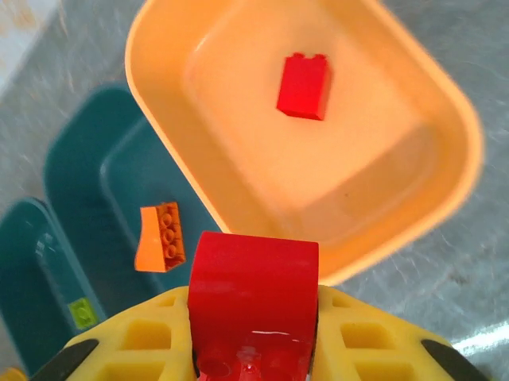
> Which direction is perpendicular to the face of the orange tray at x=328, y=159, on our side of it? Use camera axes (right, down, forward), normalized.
x=-0.42, y=0.10, z=-0.90
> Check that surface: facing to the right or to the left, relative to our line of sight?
Left
